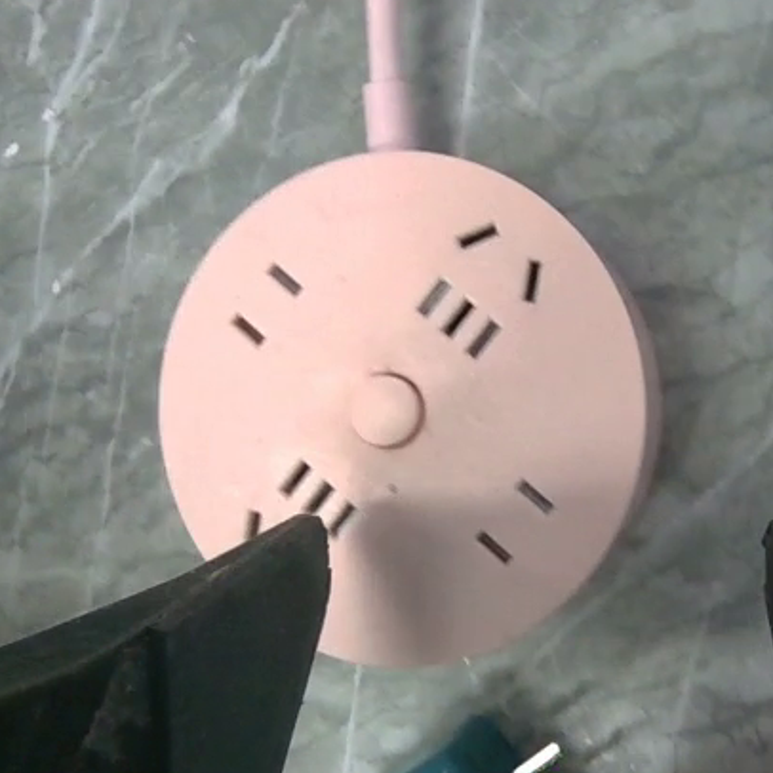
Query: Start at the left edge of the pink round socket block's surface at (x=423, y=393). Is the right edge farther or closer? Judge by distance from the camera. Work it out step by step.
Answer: Normal (right, down, forward): [-0.40, -0.03, -0.92]
Result: closer
